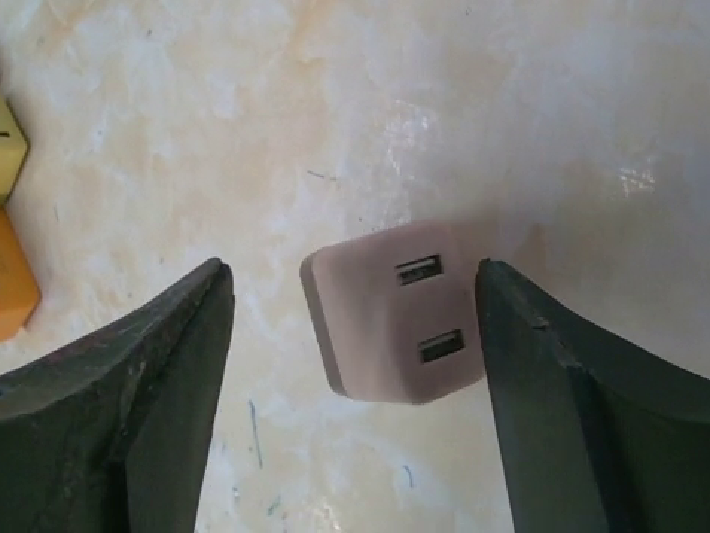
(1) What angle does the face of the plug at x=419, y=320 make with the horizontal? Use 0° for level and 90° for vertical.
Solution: 58 deg
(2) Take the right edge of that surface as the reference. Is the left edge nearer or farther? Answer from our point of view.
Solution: Nearer
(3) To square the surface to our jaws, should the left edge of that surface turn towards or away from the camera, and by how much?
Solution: Turn it 20 deg away from the camera
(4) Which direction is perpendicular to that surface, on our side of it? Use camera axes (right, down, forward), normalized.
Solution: x=0.31, y=-0.03, z=-0.95
